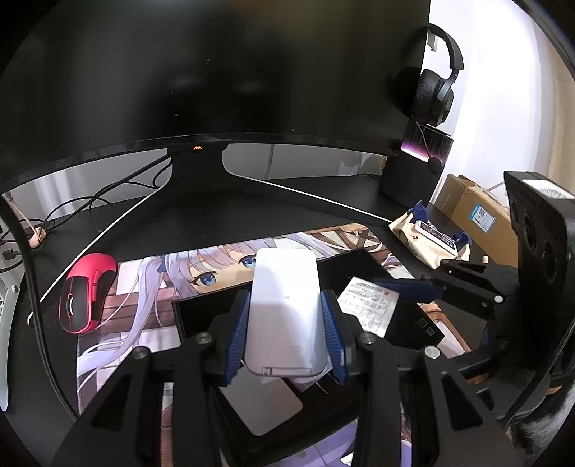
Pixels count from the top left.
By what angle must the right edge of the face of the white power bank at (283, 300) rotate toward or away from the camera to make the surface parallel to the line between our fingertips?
Turn it toward the camera by 1°
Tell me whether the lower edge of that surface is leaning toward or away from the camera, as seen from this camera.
Toward
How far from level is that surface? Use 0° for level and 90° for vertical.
6°
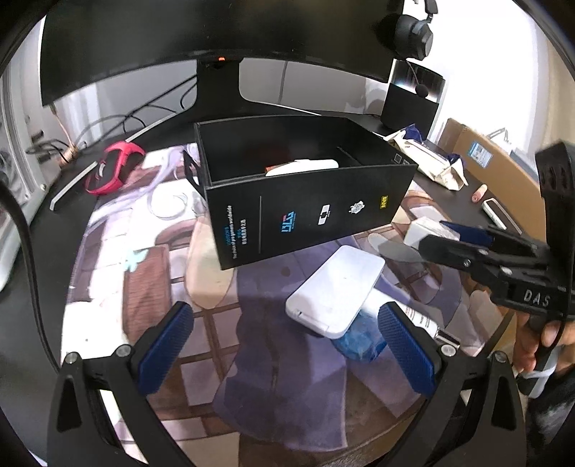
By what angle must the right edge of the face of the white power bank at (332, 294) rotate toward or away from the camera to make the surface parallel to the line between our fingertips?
Turn it away from the camera by 3°
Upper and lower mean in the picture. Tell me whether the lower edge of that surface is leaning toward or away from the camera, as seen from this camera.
Toward
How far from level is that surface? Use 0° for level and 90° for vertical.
18°
